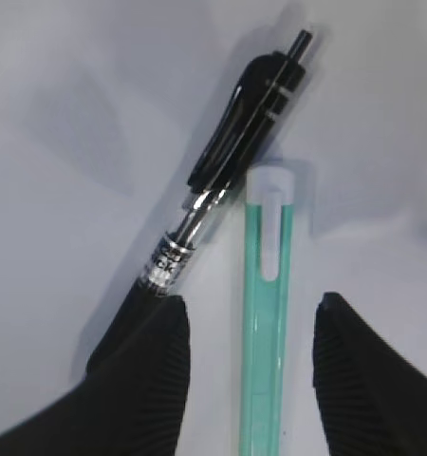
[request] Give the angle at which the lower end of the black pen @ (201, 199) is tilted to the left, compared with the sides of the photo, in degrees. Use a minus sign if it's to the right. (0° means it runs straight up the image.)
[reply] 31
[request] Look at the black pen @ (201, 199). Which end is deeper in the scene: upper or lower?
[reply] The lower end
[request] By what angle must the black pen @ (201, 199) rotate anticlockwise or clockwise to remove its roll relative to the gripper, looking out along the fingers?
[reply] Turn it 32° anticlockwise
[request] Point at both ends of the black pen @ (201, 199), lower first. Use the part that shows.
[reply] (95, 375) and (303, 28)
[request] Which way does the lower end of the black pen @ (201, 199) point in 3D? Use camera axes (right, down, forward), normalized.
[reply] (-0.50, 0.82, 0.29)
